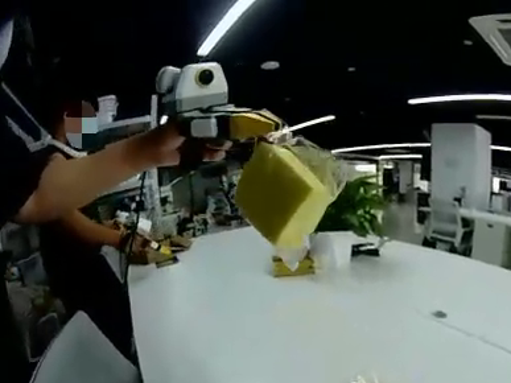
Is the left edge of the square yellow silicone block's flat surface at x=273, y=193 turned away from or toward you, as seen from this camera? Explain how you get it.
Normal (right, down, forward): [-0.74, -0.10, -0.67]
Result: Away from me

